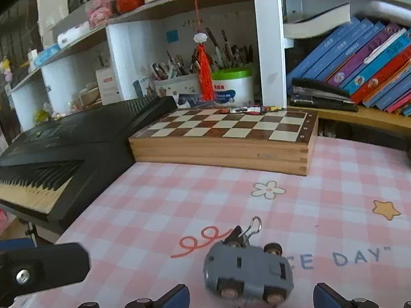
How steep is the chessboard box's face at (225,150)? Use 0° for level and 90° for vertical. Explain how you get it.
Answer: Normal (right, down, forward): x=-0.45, y=0.40, z=-0.80
Up: x=-0.17, y=-0.89, z=-0.43
Result: 86 degrees
